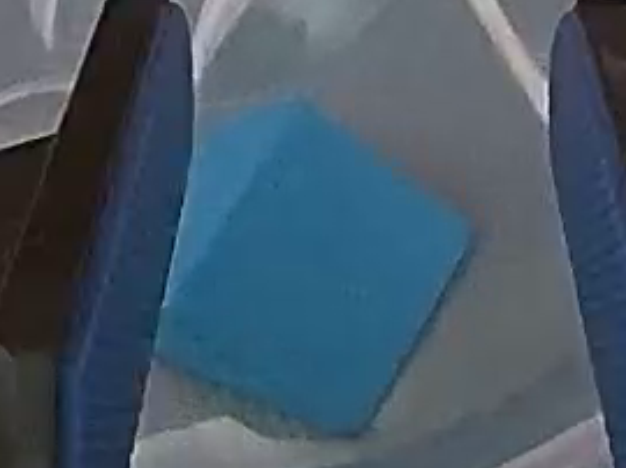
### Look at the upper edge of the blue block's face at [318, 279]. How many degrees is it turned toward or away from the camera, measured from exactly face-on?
1 degree toward.

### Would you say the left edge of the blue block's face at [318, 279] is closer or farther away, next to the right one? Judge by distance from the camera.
Closer.

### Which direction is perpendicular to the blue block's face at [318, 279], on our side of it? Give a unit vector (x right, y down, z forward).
[0.20, -0.01, -0.98]

